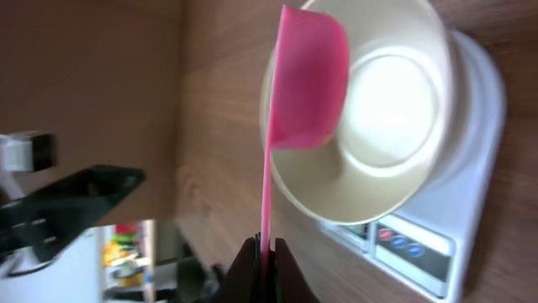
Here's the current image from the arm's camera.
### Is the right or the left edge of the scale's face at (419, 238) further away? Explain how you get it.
Normal (right, down, forward): [-0.84, 0.12, -0.53]
Result: left

